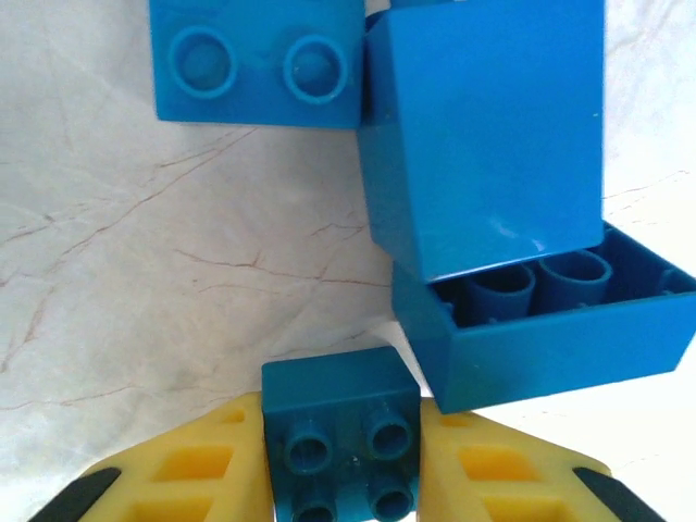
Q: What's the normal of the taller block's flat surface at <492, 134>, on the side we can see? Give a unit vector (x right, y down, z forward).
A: [0.18, 0.26, -0.95]
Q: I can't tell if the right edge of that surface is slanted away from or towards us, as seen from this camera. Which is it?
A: away
